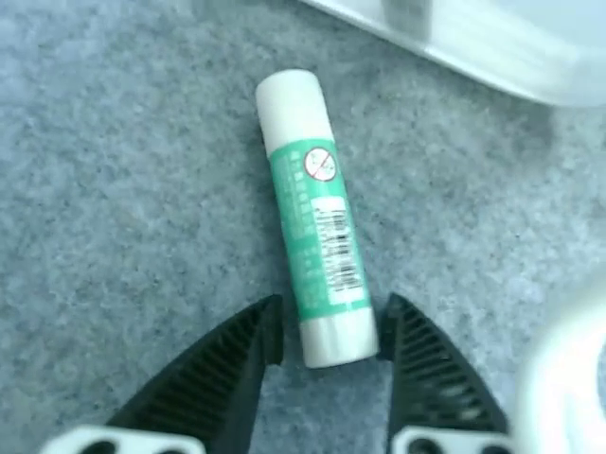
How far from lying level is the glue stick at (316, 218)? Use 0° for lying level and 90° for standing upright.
2°.

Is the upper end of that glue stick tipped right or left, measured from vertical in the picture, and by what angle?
12° left.

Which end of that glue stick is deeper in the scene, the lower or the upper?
Upper.

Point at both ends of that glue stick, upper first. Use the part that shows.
(285, 70) and (346, 363)

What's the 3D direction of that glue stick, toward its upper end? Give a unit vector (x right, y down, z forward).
[-0.19, -0.96, 0.18]

